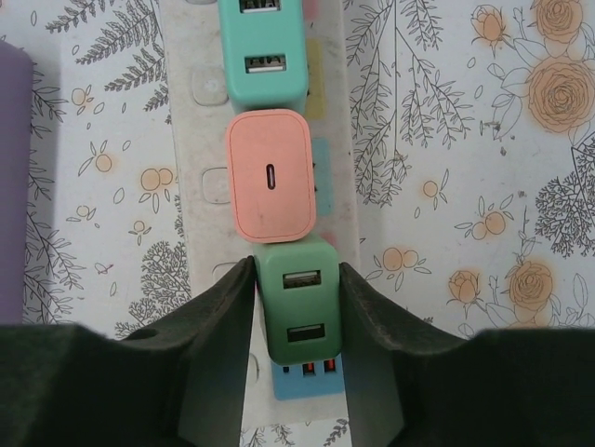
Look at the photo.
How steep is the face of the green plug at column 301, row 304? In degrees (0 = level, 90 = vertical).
1 degree
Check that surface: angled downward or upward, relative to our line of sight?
downward
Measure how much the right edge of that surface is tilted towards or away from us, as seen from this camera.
away from us by 6 degrees
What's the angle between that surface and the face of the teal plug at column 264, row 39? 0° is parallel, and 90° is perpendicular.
2 degrees
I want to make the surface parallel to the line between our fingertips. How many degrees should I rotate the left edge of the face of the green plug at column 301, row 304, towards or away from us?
turn it away from us by 5 degrees
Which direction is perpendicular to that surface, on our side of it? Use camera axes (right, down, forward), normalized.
(0.09, 0.10, -0.99)
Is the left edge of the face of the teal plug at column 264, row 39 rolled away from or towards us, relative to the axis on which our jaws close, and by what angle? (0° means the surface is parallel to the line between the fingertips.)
towards us by 4 degrees
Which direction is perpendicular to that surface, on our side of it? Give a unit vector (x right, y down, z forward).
(0.05, 0.10, -0.99)
